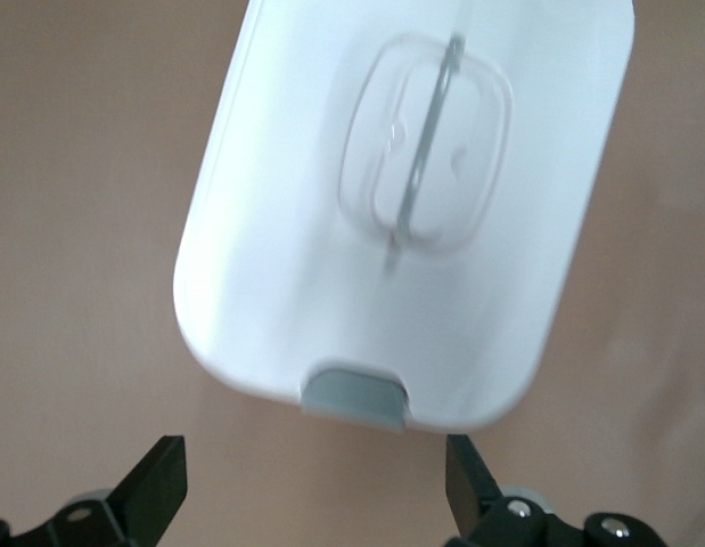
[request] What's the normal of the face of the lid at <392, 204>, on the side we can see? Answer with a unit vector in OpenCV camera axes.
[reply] (0.23, 0.09, -0.97)
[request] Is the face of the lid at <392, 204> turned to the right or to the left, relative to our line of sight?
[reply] right
